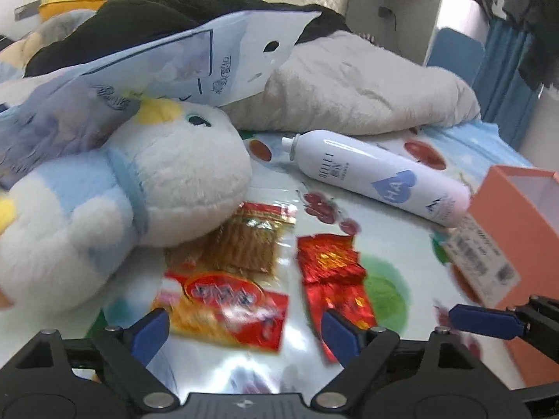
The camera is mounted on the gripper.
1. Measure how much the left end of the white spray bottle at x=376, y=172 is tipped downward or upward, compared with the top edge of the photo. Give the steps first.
Ends: left x=281, y=141; right x=466, y=212
Result: 21° up
